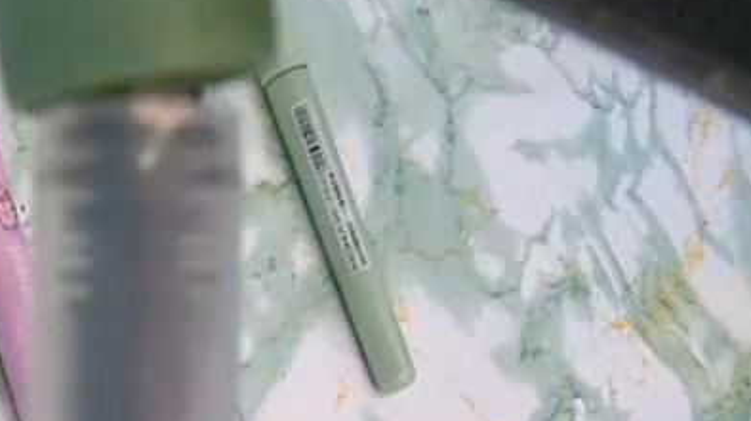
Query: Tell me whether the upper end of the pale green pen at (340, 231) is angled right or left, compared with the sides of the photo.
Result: left
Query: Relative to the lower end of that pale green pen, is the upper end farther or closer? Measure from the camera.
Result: farther
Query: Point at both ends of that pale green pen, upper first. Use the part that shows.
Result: (278, 66) and (400, 390)
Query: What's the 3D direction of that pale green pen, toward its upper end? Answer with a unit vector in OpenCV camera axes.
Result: [-0.39, -0.91, 0.17]
